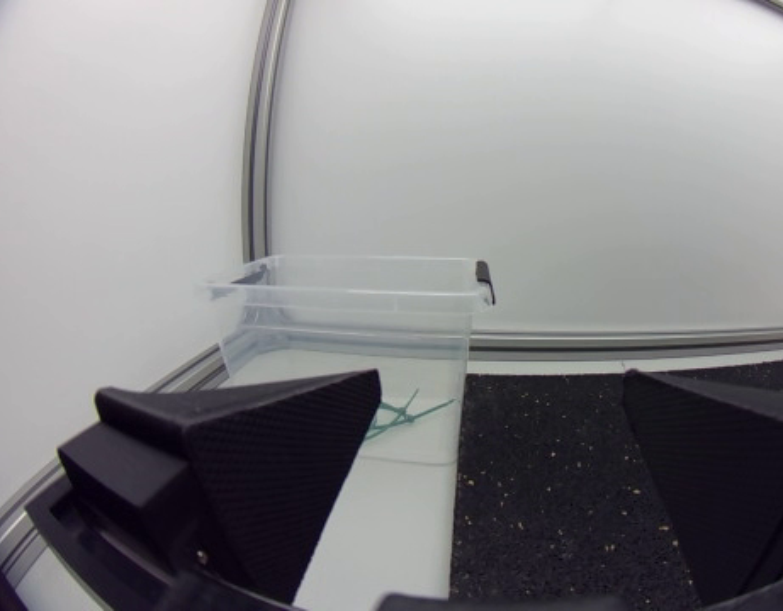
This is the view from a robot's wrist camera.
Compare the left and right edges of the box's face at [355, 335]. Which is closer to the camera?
the right edge
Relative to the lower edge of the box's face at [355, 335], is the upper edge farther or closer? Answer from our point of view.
closer
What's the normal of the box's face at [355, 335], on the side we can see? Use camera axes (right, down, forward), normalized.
(-0.18, 0.59, -0.79)
